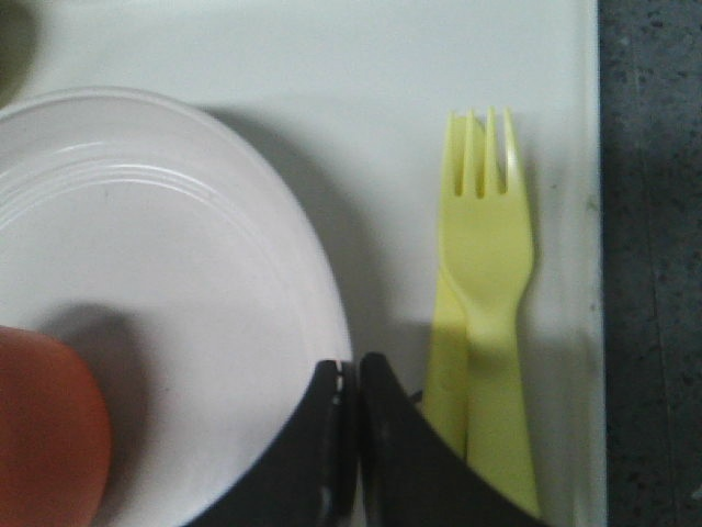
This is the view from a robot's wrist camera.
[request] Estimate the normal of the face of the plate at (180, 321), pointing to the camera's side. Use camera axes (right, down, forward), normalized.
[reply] [-0.31, -0.17, -0.94]
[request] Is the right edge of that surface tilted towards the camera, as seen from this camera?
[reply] Yes.
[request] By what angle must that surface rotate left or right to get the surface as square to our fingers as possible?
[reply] Turn it 21 deg right.
